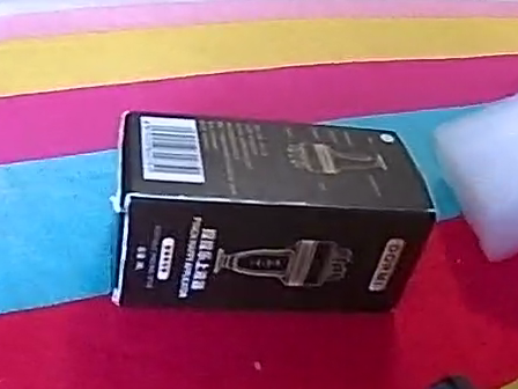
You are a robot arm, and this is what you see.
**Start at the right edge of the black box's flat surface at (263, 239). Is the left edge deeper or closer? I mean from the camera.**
Closer

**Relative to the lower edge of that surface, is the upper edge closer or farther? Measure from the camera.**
Closer

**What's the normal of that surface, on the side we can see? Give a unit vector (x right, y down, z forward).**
x=0.17, y=0.58, z=-0.80

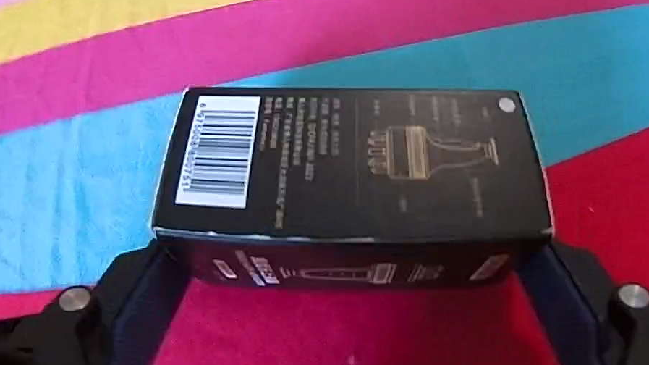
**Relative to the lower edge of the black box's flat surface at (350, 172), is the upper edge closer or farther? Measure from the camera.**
Farther

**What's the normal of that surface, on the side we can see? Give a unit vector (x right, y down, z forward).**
x=-0.04, y=-0.44, z=-0.90

